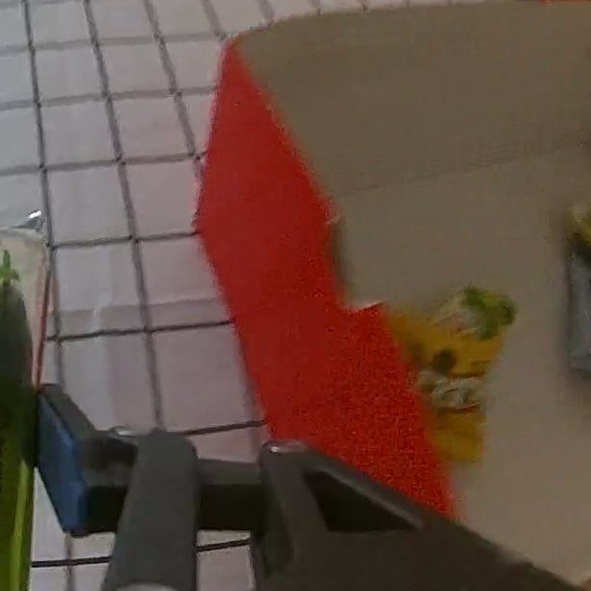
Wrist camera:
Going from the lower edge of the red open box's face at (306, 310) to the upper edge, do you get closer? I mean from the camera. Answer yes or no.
yes

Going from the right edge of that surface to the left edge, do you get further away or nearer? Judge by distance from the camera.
further away

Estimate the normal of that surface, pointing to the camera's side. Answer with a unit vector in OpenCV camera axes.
[-0.89, 0.19, -0.41]

